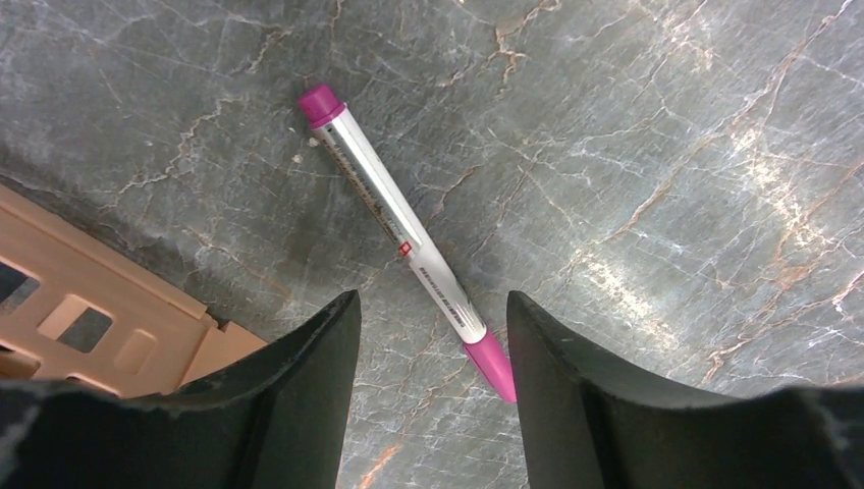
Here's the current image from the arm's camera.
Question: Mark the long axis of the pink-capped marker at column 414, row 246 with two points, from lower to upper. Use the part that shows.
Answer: column 517, row 399 and column 310, row 89

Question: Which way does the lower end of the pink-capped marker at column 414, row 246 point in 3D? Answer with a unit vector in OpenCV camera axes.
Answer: (0.45, 0.71, 0.54)

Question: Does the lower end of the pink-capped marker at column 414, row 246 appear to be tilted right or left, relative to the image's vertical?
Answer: right

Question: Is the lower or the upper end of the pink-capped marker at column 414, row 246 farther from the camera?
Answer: lower

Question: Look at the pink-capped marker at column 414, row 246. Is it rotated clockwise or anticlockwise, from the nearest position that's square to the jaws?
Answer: anticlockwise

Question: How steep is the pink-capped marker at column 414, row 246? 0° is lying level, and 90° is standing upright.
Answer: 0°

